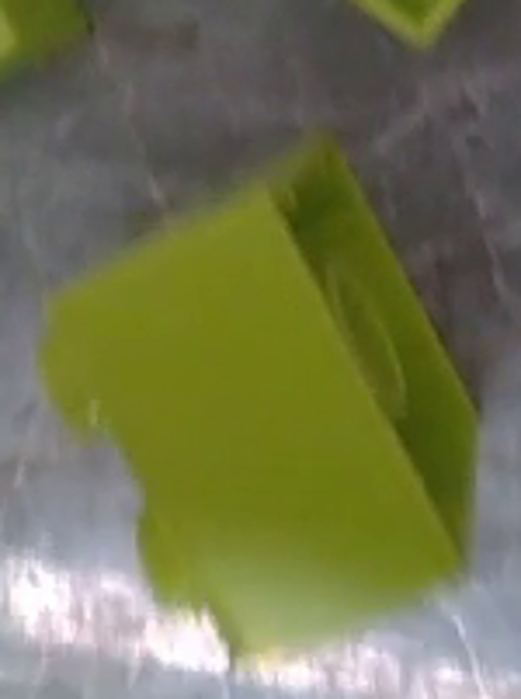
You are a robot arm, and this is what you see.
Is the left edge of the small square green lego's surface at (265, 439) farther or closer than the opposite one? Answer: farther
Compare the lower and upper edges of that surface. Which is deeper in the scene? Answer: the lower edge
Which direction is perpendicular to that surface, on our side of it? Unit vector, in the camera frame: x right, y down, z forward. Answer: (-0.18, 0.31, -0.94)
